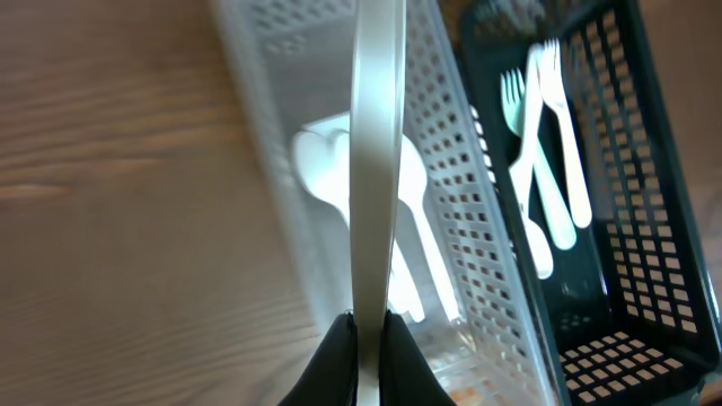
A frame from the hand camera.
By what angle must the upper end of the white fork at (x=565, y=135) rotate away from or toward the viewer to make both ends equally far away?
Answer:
turn it 3° away from the viewer
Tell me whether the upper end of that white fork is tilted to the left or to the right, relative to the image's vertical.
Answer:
to the left
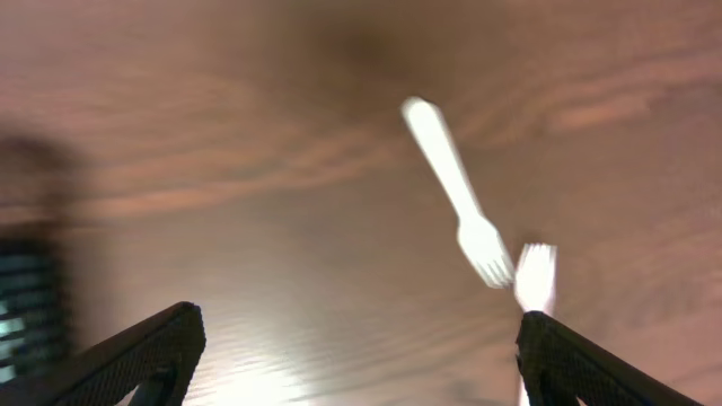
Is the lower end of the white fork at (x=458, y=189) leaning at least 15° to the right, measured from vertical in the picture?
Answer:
yep
